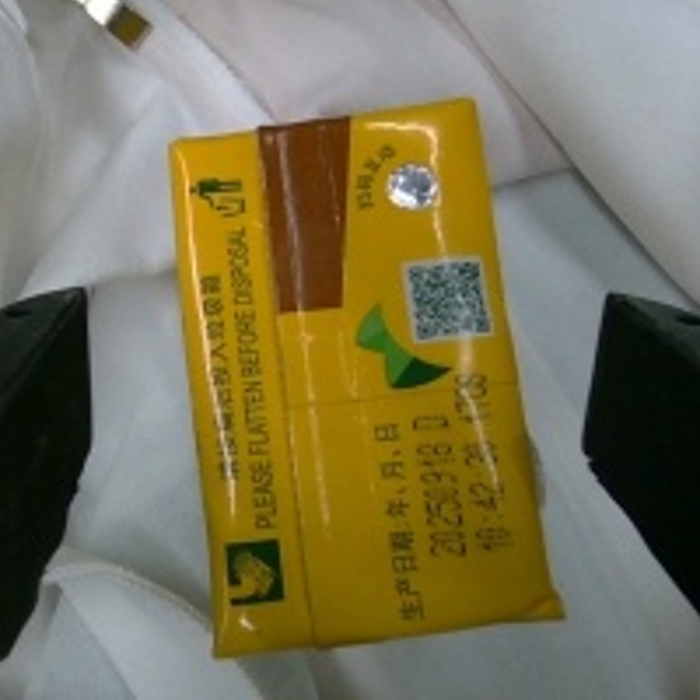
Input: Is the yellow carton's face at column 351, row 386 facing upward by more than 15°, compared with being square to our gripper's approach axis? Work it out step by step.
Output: Normal (right, down, forward): x=0.06, y=-0.11, z=-0.99
Fingers: x=-0.11, y=-0.38, z=0.92
Result: yep
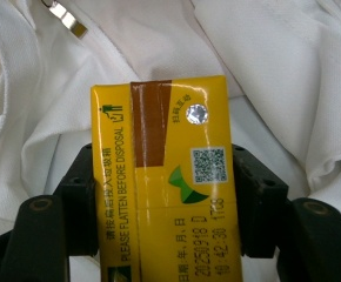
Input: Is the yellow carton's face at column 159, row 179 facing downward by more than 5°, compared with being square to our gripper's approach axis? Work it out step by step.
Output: Normal (right, down, forward): x=0.05, y=-0.03, z=-1.00
Fingers: x=-0.13, y=-0.29, z=0.95
Result: nope
